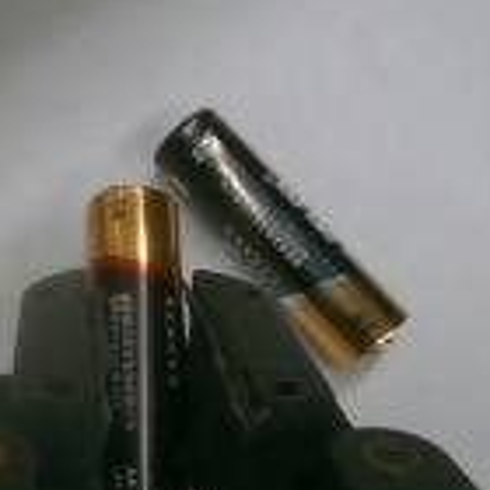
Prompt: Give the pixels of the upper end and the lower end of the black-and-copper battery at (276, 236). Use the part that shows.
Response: (177, 126) and (378, 351)

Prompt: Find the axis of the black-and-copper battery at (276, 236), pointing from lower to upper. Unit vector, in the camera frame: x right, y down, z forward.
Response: (-0.65, -0.75, 0.11)

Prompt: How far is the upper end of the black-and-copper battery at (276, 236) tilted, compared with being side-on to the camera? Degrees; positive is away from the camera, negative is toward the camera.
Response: 6

